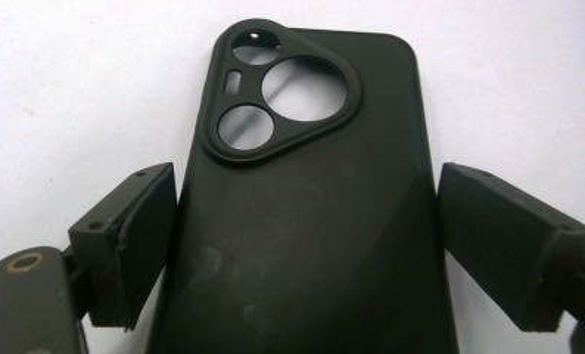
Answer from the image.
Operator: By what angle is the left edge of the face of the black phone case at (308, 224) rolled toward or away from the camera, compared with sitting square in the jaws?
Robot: 0°
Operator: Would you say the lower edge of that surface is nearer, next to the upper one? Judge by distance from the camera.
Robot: yes
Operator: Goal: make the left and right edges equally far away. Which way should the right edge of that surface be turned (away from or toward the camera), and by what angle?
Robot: turn it toward the camera by 6°
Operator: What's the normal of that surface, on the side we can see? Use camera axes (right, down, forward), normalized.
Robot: [0.05, -0.42, -0.90]
